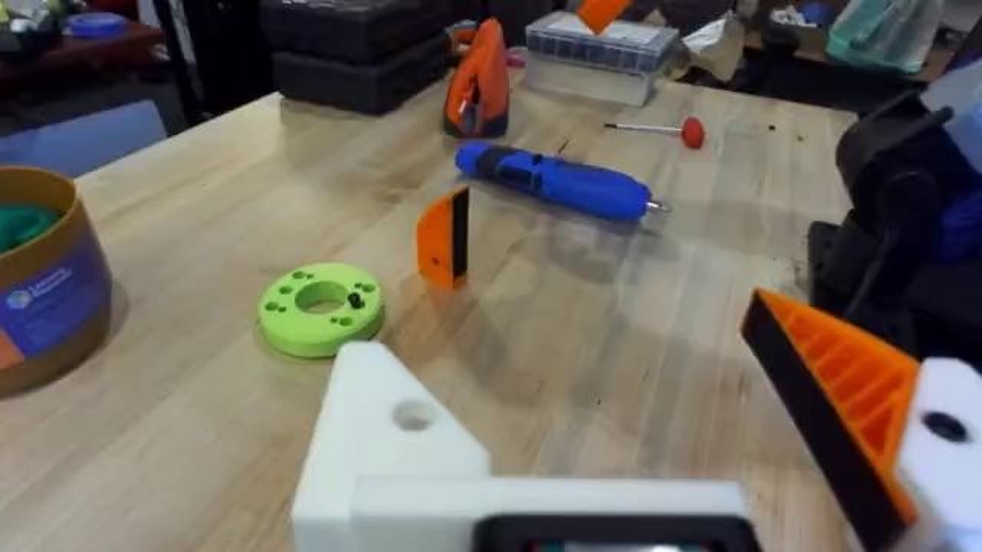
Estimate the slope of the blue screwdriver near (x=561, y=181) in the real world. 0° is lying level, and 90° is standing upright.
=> 1°
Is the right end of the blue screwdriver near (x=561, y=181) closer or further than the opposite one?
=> closer
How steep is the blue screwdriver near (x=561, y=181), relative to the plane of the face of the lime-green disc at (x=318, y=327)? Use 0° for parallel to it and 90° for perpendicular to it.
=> 1°
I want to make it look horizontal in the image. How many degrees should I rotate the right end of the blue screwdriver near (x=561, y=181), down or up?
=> turn it up by 16°
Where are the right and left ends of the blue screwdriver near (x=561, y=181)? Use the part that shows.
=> (x=668, y=212) and (x=456, y=152)
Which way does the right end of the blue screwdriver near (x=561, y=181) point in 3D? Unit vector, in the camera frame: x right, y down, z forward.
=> [0.87, 0.32, -0.37]
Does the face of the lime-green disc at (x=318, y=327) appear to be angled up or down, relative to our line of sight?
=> up
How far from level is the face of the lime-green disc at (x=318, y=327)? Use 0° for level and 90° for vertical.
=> 1°
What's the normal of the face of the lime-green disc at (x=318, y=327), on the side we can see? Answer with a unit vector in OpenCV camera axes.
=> [0.05, -0.78, -0.62]
